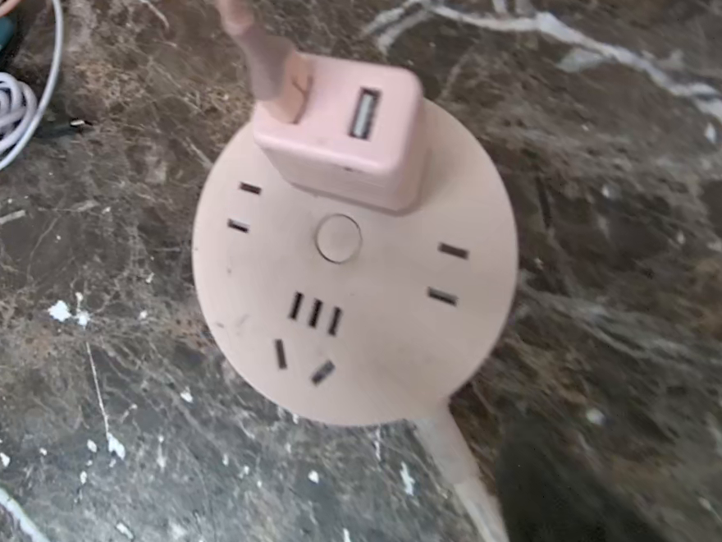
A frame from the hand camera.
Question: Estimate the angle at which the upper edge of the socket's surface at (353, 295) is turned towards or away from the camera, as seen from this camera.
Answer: 5° away from the camera

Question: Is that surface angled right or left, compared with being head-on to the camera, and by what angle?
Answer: 9° left

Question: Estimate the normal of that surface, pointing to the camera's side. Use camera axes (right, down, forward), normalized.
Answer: [-0.15, -0.12, -0.98]

